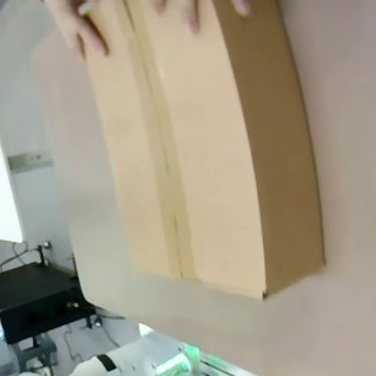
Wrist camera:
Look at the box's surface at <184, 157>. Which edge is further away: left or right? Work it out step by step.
Normal (right, down, forward): [-0.74, 0.19, -0.64]
Result: Left.
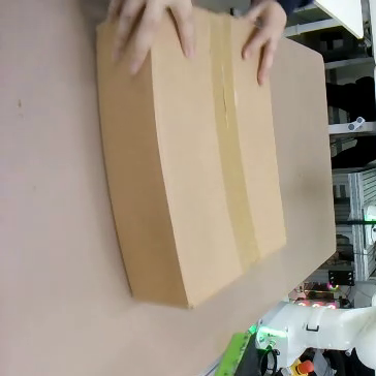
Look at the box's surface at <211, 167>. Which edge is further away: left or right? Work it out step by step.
Normal (right, down, forward): [0.73, -0.05, -0.68]
Result: Right.
